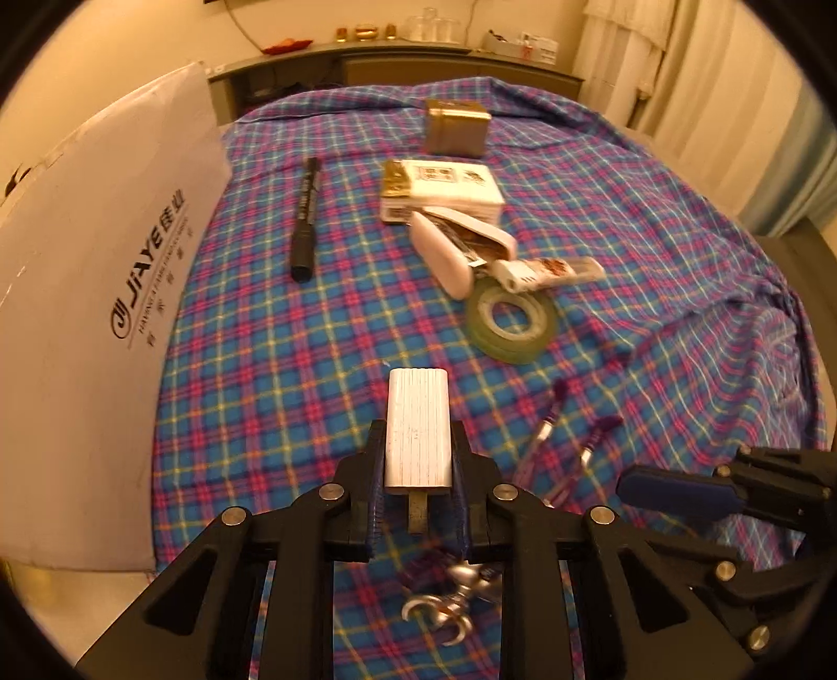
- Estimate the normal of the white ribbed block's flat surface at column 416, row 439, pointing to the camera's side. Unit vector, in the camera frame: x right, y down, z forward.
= x=0.03, y=-0.52, z=-0.85
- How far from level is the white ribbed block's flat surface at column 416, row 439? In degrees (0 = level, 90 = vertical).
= 1 degree.
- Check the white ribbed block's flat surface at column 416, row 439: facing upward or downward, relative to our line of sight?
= Upward.
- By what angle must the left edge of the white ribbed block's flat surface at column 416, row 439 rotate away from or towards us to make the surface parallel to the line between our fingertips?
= 0 degrees.
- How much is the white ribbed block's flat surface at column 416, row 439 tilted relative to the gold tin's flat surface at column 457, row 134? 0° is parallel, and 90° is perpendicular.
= 87 degrees.
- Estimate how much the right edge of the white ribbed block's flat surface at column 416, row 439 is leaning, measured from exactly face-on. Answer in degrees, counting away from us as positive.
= 2
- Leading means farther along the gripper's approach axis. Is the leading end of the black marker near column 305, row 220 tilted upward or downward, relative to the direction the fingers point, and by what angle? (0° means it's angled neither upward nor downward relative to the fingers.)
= 45 degrees upward.
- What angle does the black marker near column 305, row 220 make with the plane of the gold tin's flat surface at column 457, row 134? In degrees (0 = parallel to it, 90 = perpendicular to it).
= 83 degrees.
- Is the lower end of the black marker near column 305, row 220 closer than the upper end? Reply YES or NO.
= YES
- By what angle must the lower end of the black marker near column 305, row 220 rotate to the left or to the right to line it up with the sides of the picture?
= Turn it 6 degrees to the right.
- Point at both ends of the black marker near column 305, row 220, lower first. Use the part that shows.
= column 300, row 283 and column 314, row 157
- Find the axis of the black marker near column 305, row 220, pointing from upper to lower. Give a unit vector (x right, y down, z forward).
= x=0.18, y=0.85, z=-0.50
